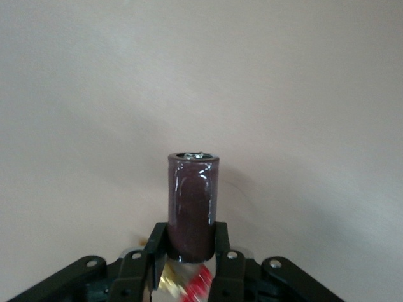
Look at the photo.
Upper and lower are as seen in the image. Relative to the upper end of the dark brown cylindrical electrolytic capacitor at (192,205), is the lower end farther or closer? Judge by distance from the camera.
farther
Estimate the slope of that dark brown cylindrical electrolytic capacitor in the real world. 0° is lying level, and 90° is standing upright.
2°
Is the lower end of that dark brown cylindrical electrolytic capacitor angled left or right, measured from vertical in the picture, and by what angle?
left by 4°
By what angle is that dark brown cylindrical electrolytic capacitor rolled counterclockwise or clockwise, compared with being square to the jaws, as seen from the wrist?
clockwise by 5°
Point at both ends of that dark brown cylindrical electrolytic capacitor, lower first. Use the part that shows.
(188,262) and (195,152)
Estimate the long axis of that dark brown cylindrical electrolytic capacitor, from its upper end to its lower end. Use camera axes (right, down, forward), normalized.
[-0.06, 0.99, 0.11]
